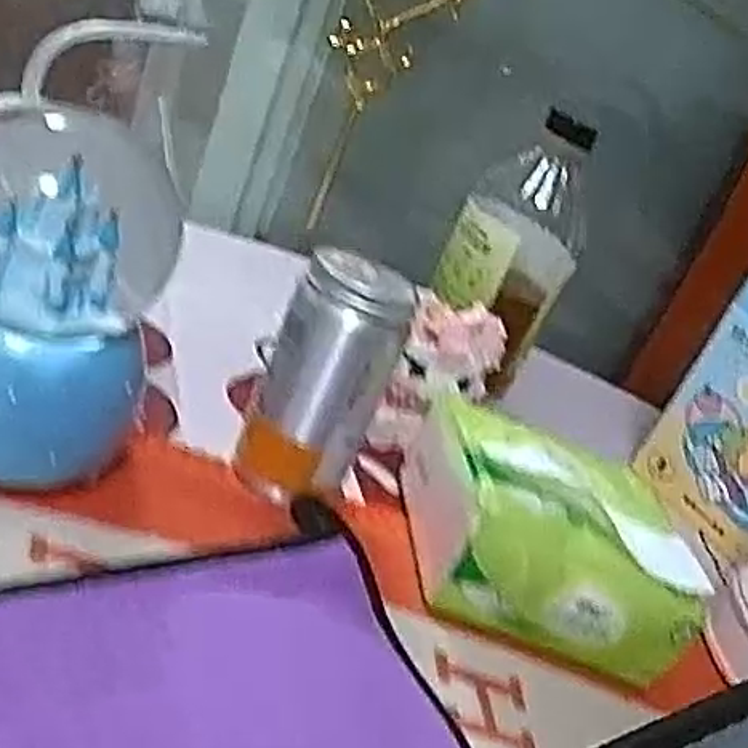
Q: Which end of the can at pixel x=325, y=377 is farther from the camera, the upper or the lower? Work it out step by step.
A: Ends: lower x=279, y=497; upper x=369, y=258
Axis, upper to lower (right, down, forward): x=-0.38, y=0.88, z=0.28
Result: the lower end
